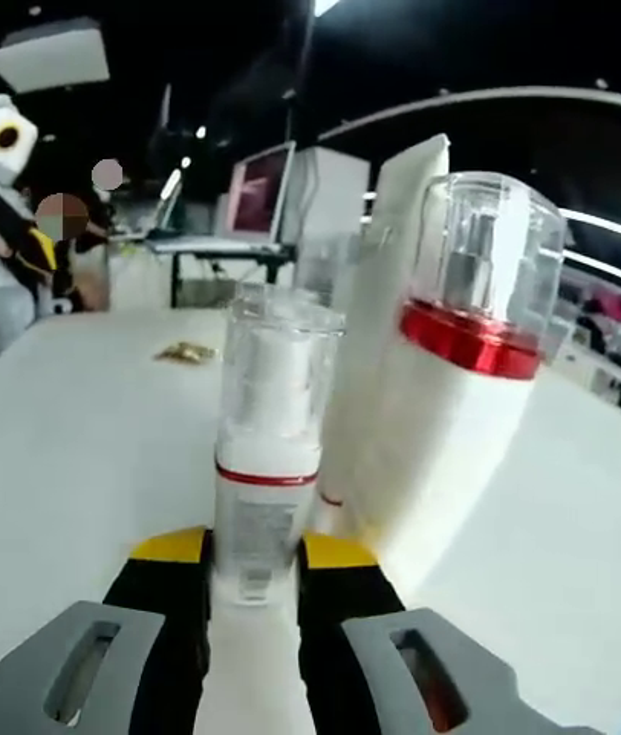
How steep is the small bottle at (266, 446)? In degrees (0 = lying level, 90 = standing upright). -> 81°.
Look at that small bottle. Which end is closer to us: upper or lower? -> The upper end.
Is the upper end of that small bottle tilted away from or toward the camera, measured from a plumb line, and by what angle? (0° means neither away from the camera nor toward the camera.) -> 8° away from the camera.
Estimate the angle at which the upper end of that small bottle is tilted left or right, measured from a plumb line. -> 1° left.
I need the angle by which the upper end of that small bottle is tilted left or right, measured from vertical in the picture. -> 7° right.
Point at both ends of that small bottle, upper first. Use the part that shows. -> (284, 288) and (245, 603)
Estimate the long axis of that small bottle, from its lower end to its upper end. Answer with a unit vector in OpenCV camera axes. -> [0.13, -0.97, -0.20]
